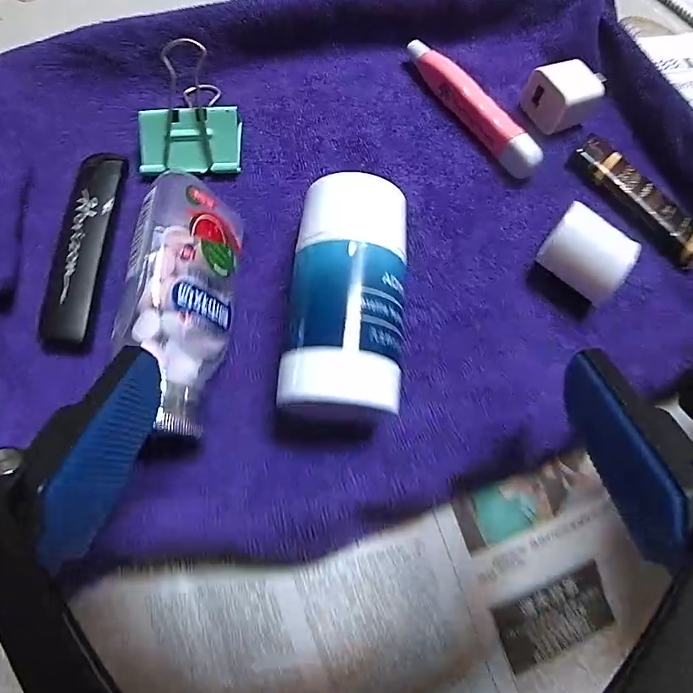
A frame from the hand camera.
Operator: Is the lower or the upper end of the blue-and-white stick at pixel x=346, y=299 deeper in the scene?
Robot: Upper
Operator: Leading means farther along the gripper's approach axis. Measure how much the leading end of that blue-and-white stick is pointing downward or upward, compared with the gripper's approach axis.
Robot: Up by 42 degrees
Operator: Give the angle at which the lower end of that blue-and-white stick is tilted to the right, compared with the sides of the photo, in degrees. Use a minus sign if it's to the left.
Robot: -4
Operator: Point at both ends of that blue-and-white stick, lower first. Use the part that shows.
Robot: x=337, y=428 and x=355, y=171
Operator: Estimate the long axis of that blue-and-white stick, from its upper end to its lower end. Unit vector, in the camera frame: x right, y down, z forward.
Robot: x=-0.06, y=0.95, z=-0.30
